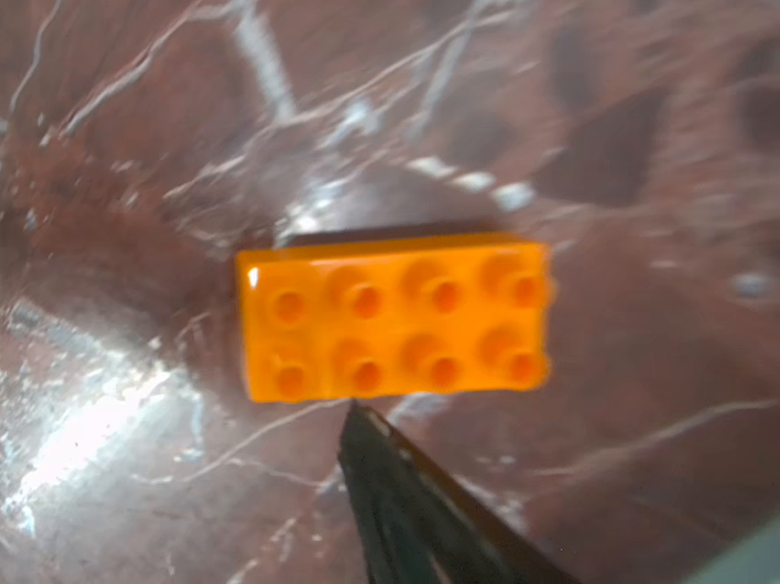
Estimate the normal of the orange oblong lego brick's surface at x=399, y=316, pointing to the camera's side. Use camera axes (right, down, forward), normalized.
(0.42, 0.30, -0.86)
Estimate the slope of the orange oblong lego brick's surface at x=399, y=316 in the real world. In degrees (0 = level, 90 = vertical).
4 degrees.
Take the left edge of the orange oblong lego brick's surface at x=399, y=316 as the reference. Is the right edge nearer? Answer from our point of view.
Nope.
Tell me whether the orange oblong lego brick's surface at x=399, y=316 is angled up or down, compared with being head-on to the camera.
Down.
